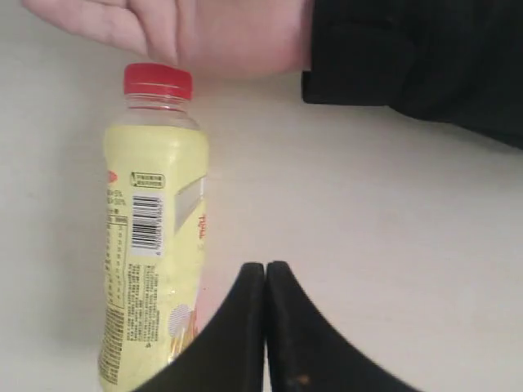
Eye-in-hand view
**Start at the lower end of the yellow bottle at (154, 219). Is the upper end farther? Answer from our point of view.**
No

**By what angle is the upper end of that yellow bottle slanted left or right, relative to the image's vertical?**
0°

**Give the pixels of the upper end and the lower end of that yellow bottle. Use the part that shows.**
(152, 63) and (154, 388)

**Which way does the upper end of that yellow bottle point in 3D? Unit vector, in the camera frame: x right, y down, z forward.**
x=0.01, y=-0.99, z=-0.10

